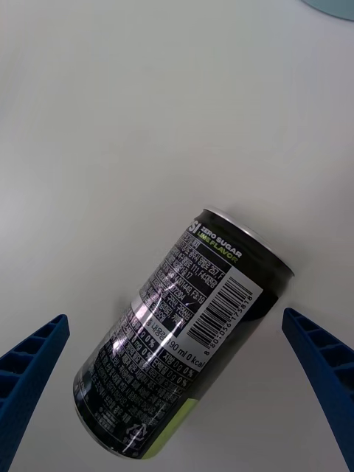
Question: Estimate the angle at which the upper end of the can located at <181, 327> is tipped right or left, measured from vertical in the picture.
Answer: right by 36 deg

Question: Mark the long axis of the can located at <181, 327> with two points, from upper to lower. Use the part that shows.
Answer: <252, 231> and <97, 441>

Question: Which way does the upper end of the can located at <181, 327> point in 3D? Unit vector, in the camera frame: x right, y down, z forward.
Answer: x=0.59, y=-0.81, z=0.01

